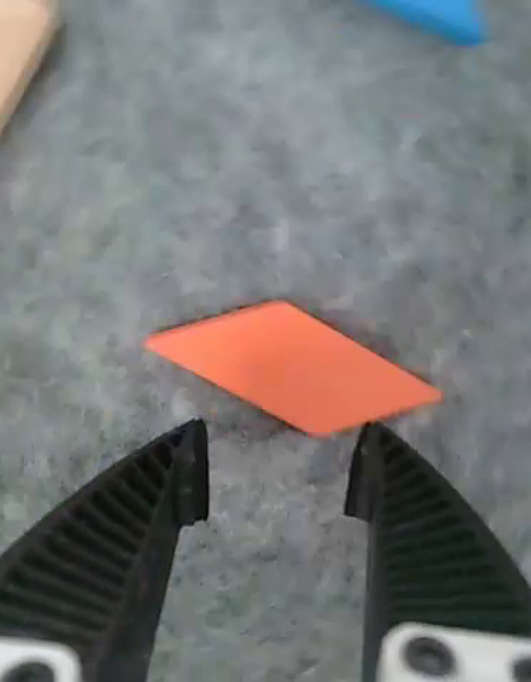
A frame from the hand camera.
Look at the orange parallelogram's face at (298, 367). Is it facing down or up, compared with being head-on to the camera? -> Down
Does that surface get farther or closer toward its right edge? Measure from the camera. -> Farther
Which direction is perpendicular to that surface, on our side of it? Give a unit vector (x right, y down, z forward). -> x=0.21, y=0.18, z=-0.96
